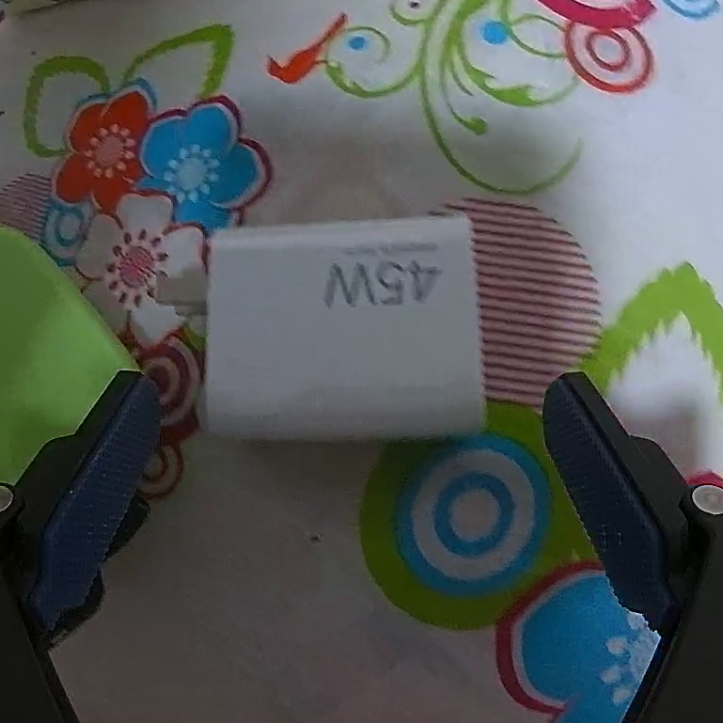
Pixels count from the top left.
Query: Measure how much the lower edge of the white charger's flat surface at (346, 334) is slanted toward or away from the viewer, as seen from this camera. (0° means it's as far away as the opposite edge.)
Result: 8° toward the viewer
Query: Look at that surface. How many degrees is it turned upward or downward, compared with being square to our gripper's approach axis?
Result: 34° upward
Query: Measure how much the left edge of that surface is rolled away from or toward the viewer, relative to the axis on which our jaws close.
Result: 6° away from the viewer
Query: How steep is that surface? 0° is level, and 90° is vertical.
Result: 2°
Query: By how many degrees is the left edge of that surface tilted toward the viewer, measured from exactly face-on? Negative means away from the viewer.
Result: -6
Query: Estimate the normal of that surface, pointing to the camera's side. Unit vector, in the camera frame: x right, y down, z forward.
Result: [-0.09, -0.10, -0.99]
